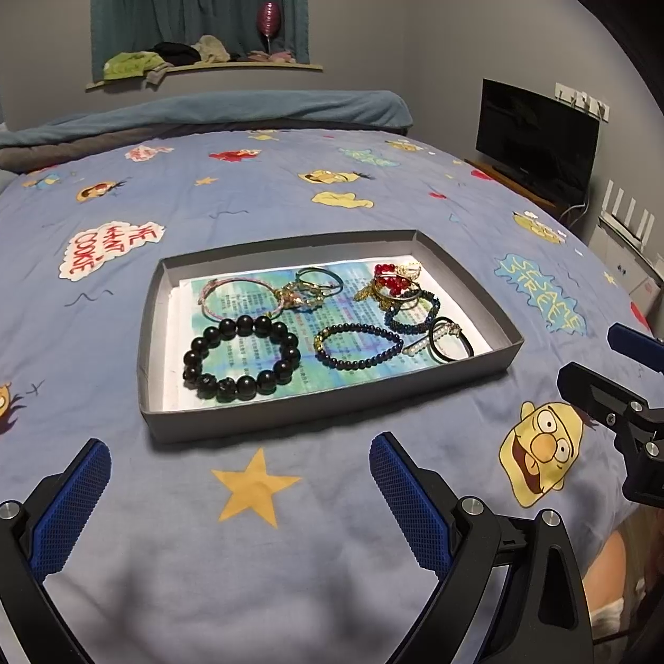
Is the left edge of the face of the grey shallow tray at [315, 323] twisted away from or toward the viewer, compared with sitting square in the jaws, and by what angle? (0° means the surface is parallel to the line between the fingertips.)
Away by 6°
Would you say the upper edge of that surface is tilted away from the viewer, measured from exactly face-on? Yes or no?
Yes
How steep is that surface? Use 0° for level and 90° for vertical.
2°
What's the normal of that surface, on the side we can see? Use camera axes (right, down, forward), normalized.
(0.10, -0.73, -0.68)
